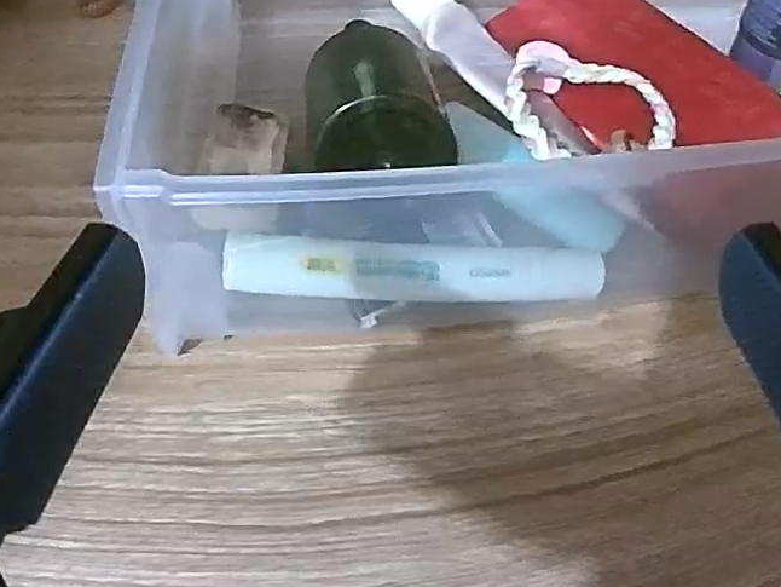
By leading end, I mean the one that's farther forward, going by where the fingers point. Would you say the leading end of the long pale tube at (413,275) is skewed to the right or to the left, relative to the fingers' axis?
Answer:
to the right
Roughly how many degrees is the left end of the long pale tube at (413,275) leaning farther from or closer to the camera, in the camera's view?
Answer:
23 degrees closer to the camera
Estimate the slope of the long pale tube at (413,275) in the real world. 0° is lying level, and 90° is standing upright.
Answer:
14 degrees
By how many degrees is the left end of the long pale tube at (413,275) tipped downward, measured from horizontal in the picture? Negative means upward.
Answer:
-3
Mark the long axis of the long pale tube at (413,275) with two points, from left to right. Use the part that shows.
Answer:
(222,260) and (606,278)
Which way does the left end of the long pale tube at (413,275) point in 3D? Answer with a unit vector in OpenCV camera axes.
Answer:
[-0.94, -0.04, -0.34]
